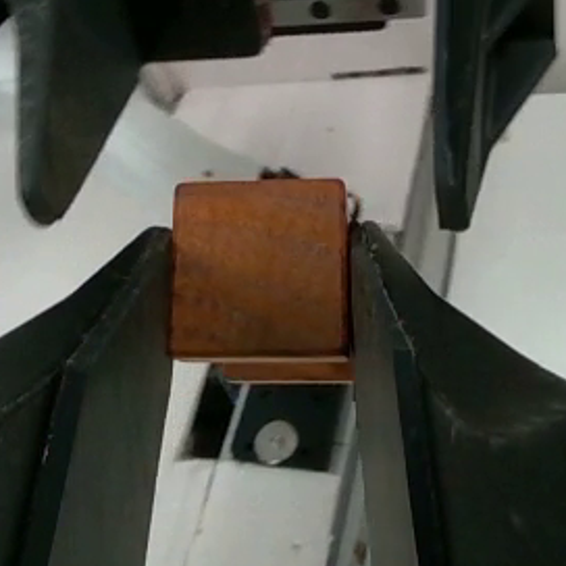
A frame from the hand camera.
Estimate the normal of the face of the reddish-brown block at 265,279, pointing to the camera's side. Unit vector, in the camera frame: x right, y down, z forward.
[-0.11, -0.15, -0.98]

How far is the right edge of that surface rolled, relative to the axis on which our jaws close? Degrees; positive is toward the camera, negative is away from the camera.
5

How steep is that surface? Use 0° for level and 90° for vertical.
29 degrees.

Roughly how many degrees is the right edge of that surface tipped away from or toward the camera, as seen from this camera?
Toward the camera by 8 degrees.

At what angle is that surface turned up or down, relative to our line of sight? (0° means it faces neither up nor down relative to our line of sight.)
Up by 9 degrees.

